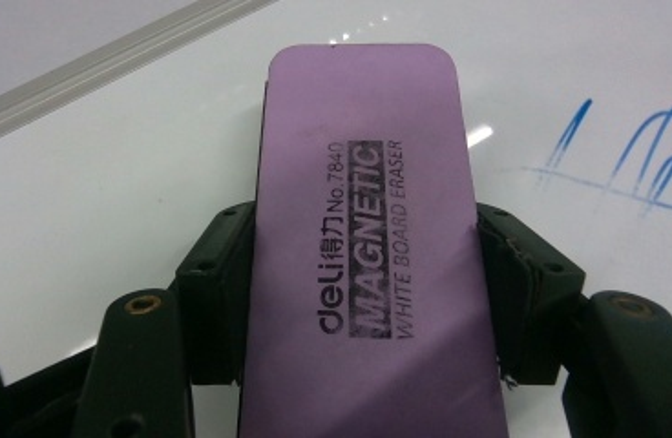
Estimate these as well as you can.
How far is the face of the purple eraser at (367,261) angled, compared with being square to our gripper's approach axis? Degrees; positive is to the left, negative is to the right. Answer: 1
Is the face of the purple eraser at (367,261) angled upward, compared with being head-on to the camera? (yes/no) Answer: yes
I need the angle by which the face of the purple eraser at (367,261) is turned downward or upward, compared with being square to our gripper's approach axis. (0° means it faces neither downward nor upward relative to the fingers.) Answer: up by 38°
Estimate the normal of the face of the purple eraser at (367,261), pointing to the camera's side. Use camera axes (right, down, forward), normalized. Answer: x=0.02, y=-0.35, z=-0.94
